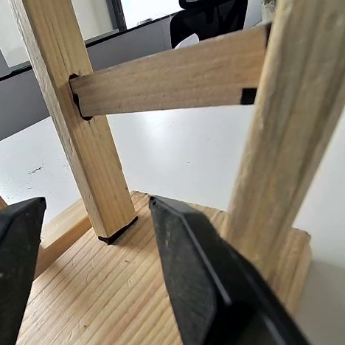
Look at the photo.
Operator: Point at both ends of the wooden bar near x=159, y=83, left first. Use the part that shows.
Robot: x=73, y=99 and x=266, y=63
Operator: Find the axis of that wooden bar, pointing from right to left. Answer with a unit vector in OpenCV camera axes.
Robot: x=-0.82, y=-0.16, z=0.55
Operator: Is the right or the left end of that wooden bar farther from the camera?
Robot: Left
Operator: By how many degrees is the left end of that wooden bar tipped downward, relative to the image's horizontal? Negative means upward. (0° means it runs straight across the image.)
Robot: 10
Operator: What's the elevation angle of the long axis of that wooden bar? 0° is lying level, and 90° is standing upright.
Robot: 0 degrees
